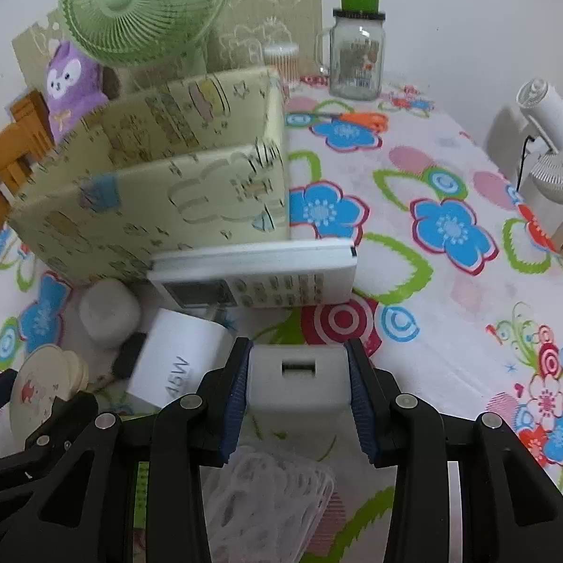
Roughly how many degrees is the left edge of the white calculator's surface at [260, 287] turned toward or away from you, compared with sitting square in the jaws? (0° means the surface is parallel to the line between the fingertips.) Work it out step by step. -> Normal (right, down, forward): [0.02, 0.82, -0.57]
Line between the fingertips: [1.00, 0.00, -0.05]
Result: 3 degrees toward
